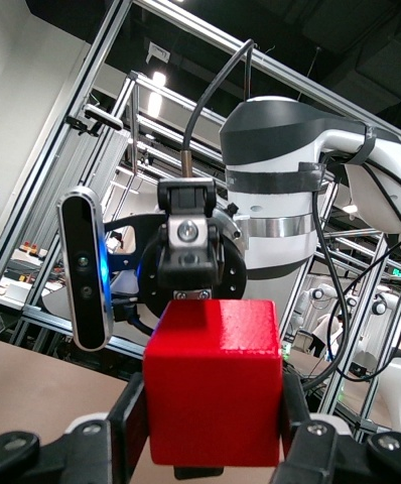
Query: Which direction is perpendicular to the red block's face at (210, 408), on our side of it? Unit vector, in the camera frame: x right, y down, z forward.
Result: [-0.11, 0.16, -0.98]
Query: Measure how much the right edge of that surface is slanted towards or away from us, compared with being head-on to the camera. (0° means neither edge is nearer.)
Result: 5° towards.
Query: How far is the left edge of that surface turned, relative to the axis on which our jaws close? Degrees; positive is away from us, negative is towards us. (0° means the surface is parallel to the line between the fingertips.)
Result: 1
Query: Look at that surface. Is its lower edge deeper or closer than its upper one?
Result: Deeper.
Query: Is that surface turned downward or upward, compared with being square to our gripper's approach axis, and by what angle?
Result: 5° down.
